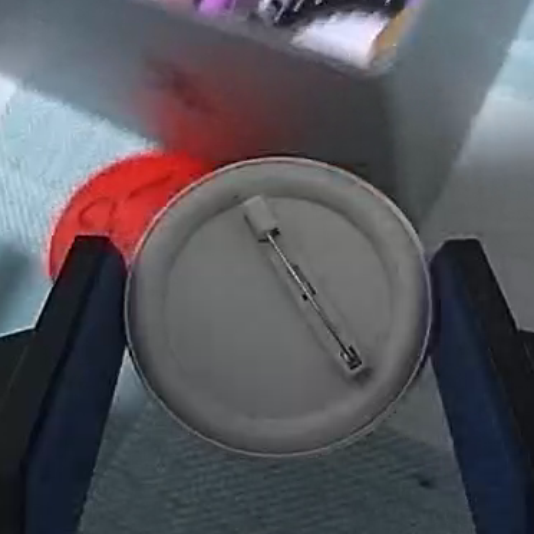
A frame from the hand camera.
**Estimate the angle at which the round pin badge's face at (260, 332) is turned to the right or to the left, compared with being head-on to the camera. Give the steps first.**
Normal (right, down, forward): (-0.10, -0.24, -0.97)
Result: 6 degrees left

